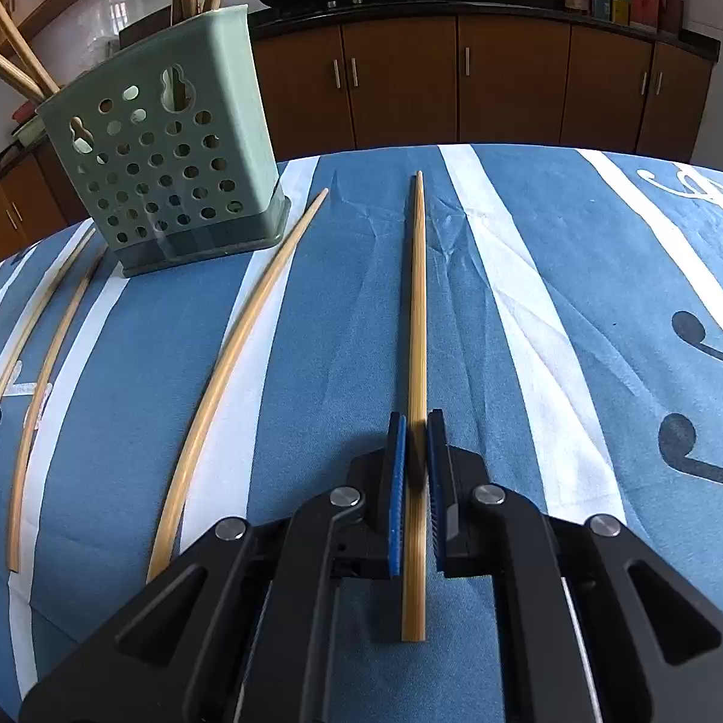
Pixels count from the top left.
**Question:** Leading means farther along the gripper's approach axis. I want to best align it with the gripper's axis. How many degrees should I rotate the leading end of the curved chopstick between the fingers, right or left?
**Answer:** Turn it left by 1°

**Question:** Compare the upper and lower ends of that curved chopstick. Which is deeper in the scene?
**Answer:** Upper

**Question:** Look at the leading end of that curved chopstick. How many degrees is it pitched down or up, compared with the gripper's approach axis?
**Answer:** Up by 34°

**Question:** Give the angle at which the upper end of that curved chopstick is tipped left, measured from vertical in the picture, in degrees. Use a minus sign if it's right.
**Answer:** -1

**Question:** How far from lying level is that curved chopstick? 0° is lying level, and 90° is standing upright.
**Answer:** 1°

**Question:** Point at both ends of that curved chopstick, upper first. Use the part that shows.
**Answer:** column 419, row 171 and column 414, row 641

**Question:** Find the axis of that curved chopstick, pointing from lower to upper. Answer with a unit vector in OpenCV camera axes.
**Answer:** [0.10, -0.81, 0.58]

